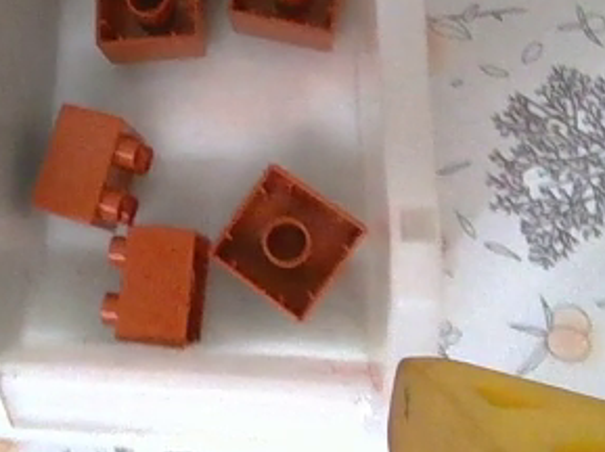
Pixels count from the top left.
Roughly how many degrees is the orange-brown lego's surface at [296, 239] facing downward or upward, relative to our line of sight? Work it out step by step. Normal (right, down, forward): [-0.07, -0.05, -1.00]
Result: up by 2°
